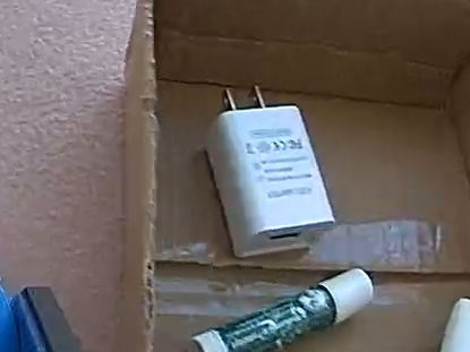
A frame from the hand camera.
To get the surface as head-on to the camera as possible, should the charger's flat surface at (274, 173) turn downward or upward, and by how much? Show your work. Normal (right, down, forward): x=0.32, y=-0.46, z=-0.83
Result: Turn it down by 30 deg
